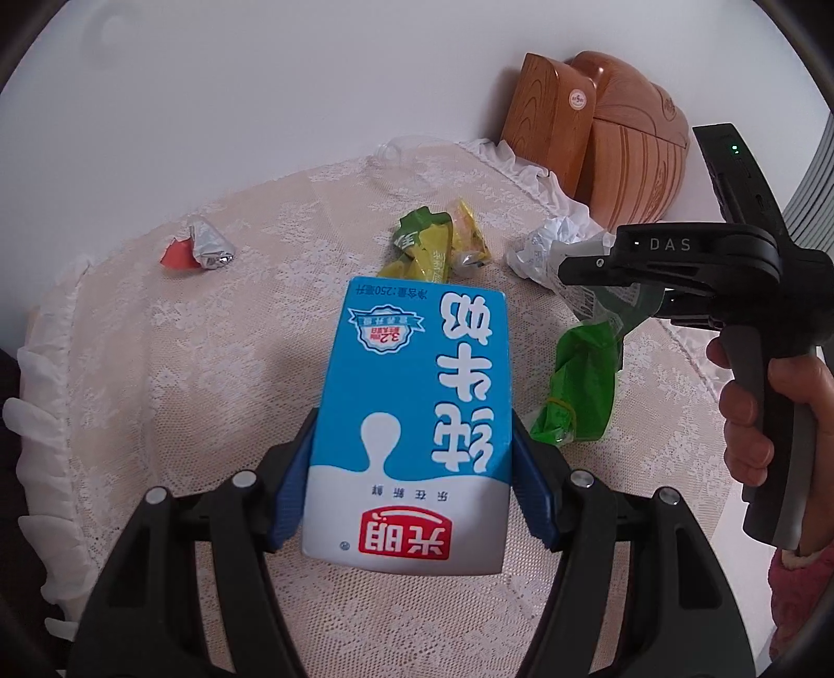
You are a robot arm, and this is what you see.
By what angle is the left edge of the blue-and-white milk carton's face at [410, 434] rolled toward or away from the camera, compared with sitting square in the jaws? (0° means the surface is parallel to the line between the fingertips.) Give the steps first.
Normal (right, down, forward): (0.06, -0.48, -0.88)
Line between the fingertips: (1.00, 0.01, 0.03)
Result: 2 degrees toward the camera

